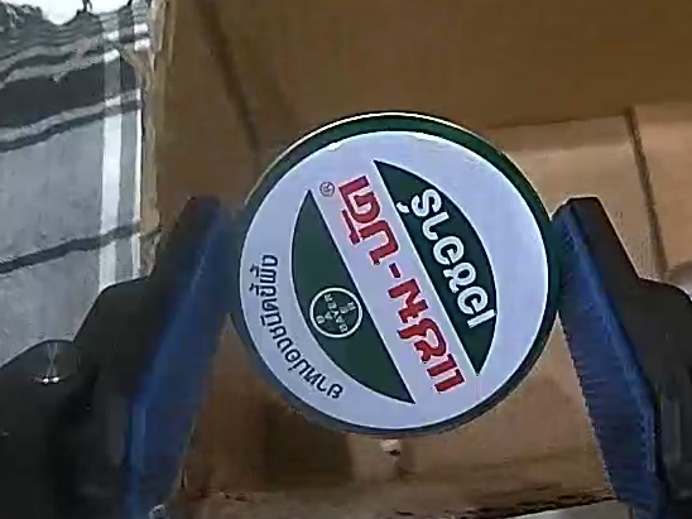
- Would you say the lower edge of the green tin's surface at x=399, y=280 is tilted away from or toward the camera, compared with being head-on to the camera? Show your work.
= Normal (right, down, forward): [-0.05, 0.11, -0.99]
Result: away
